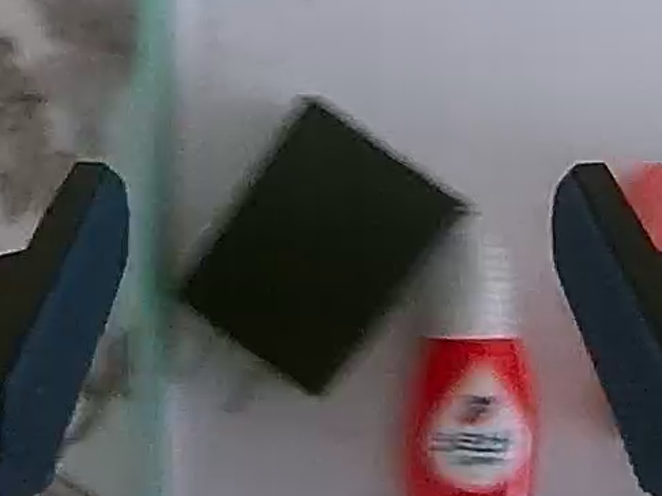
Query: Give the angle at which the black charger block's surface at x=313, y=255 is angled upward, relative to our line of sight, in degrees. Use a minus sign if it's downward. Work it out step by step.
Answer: Normal (right, down, forward): x=0.02, y=0.04, z=-1.00
Result: -3
